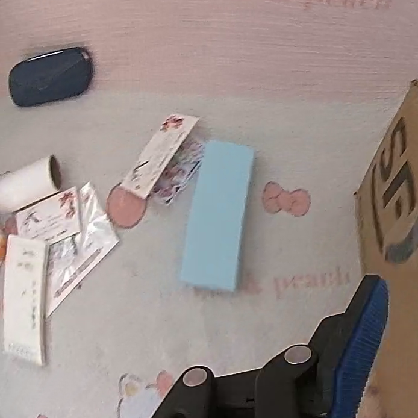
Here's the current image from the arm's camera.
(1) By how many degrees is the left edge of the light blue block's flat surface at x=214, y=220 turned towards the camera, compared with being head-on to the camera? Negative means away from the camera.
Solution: -6
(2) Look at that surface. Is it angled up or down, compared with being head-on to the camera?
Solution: up
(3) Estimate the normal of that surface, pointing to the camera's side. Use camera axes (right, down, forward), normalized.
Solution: x=-0.12, y=-0.36, z=-0.93
